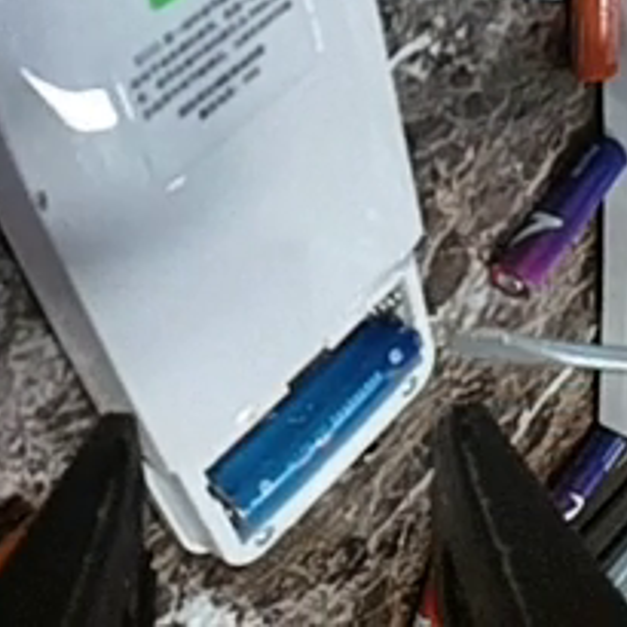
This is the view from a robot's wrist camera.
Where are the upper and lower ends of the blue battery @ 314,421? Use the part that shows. 403,322 and 221,517
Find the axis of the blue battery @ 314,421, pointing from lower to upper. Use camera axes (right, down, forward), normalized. (0.63, -0.67, 0.38)
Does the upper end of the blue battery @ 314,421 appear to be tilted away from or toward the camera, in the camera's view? Away
